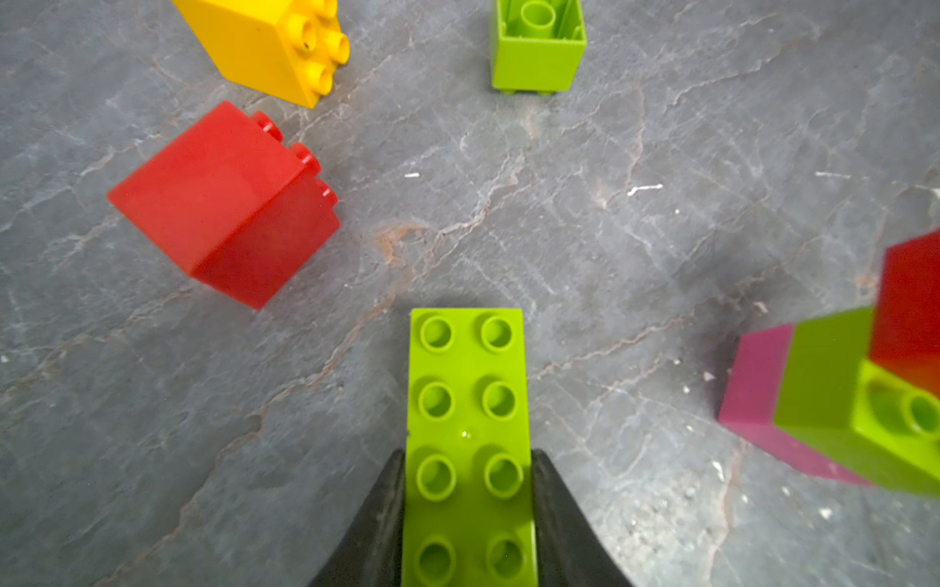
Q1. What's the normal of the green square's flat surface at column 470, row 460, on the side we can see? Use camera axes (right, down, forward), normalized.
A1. [0.04, -0.30, -0.95]

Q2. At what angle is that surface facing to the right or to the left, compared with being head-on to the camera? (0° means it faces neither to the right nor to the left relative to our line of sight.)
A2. 2 deg right

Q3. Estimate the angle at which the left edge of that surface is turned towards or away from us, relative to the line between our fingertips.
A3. 2 deg towards

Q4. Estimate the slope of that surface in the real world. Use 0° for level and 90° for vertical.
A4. 2 deg

